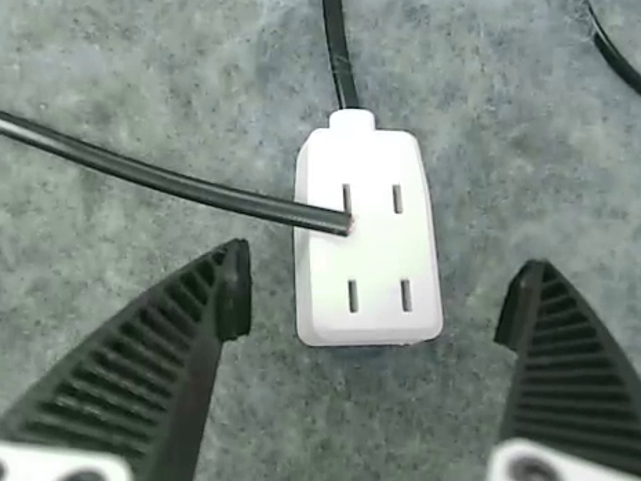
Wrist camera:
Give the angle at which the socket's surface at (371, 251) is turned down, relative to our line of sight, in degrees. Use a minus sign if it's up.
-9
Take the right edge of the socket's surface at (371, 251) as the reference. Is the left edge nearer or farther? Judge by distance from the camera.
nearer
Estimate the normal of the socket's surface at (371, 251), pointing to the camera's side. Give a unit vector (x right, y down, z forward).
x=0.12, y=-0.17, z=-0.98
